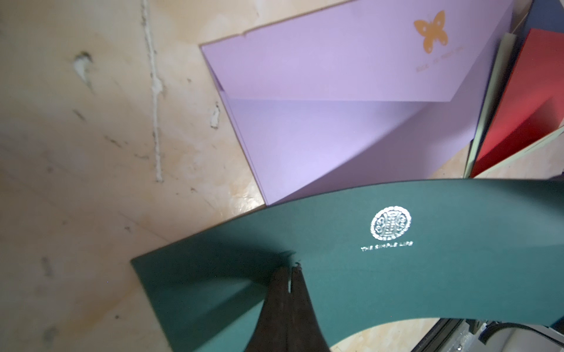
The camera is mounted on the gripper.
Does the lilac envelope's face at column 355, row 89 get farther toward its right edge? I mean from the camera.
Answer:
yes
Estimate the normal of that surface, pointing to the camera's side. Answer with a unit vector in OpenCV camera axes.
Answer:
[0.44, 0.27, -0.86]
